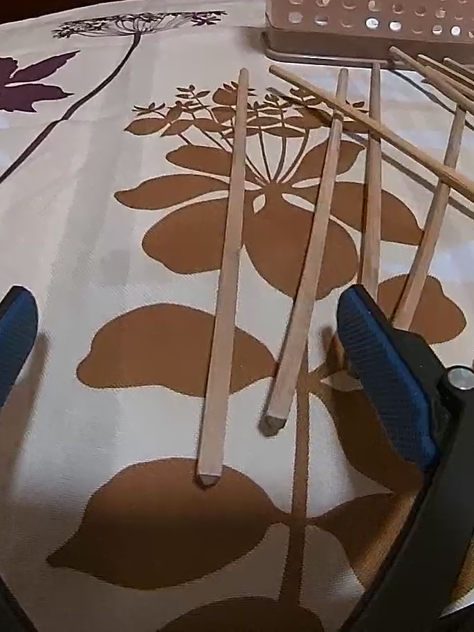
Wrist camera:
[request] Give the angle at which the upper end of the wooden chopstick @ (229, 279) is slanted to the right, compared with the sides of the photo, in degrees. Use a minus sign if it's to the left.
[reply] 5
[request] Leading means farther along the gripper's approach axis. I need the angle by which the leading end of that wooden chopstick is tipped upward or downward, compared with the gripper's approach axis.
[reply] up by 23 degrees
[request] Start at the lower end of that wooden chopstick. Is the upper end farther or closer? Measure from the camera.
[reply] farther
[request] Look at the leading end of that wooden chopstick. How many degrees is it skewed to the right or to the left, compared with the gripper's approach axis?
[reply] right by 9 degrees
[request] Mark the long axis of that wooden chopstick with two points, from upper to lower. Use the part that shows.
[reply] (244, 68) and (205, 486)
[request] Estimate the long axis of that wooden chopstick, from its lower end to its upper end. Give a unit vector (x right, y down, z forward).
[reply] (0.06, -0.83, 0.55)
